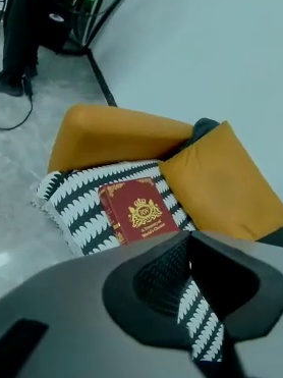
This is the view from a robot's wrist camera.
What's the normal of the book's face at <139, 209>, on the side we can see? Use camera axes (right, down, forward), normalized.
[0.41, -0.35, -0.84]
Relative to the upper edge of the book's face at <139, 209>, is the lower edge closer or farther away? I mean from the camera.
Closer.
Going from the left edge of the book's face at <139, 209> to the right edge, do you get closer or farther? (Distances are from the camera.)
Farther.
